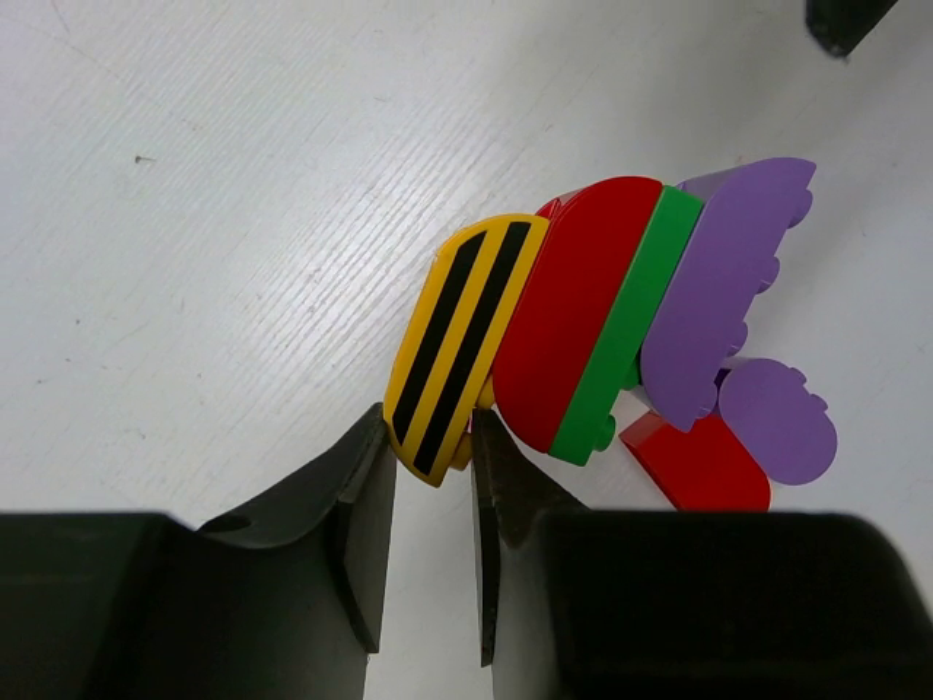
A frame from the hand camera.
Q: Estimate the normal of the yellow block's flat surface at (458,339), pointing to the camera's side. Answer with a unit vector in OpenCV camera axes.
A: [0.04, 0.18, -0.98]
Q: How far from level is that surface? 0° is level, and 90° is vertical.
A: 10 deg
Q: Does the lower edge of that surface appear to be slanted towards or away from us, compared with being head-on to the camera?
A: Away from us
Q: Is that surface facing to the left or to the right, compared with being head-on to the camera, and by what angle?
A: 2 deg to the right
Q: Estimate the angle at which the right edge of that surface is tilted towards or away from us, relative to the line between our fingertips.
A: 2 deg away from us
